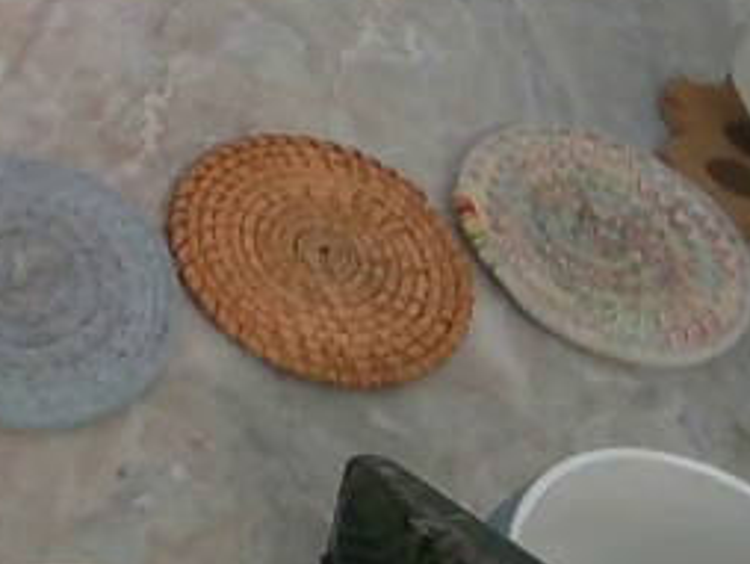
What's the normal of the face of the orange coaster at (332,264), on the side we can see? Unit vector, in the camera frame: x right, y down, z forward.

(0.38, -0.56, -0.74)

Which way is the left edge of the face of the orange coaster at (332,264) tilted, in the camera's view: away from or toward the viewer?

toward

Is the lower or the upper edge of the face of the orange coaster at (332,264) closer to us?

lower

